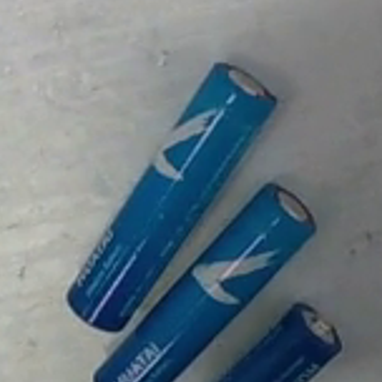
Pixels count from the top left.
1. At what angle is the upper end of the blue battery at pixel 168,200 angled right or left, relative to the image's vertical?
right by 34°
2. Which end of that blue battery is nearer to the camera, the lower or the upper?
the upper end
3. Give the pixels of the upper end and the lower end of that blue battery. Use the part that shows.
251,76 and 87,322
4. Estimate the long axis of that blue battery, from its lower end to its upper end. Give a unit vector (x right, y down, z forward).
x=0.52, y=-0.77, z=-0.37
